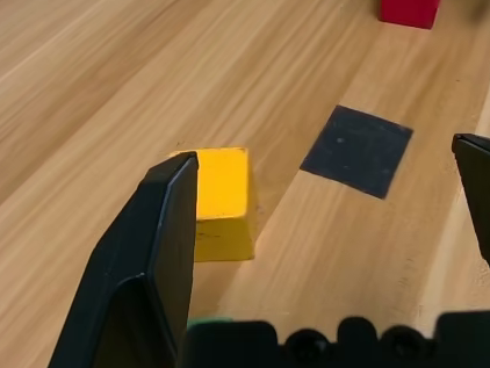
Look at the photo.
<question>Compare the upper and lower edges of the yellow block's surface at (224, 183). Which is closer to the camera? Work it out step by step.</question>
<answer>Normal (right, down, forward): [-0.12, -0.56, -0.82]
Result: The lower edge</answer>
